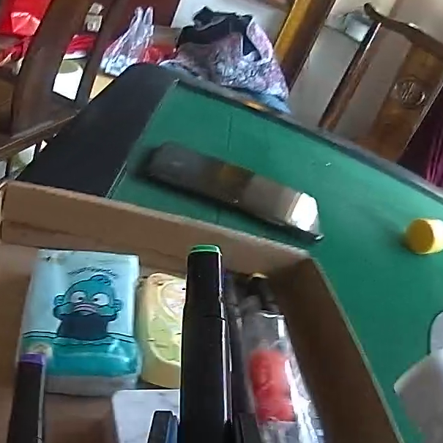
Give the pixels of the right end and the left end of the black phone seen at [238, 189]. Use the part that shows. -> [325, 227] and [149, 155]
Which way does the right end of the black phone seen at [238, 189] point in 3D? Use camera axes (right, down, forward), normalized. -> x=0.93, y=0.37, z=0.08
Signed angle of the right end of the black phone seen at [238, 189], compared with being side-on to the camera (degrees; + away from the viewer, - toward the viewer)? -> 5
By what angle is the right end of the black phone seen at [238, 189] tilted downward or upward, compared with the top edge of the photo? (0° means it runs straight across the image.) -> downward by 22°
